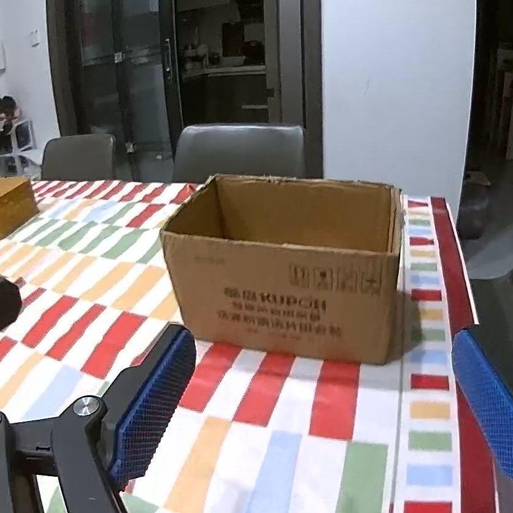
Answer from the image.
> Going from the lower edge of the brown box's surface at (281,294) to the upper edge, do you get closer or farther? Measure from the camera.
closer
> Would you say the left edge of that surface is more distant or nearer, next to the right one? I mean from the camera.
more distant
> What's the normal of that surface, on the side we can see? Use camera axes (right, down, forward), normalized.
[-0.32, 0.58, -0.75]
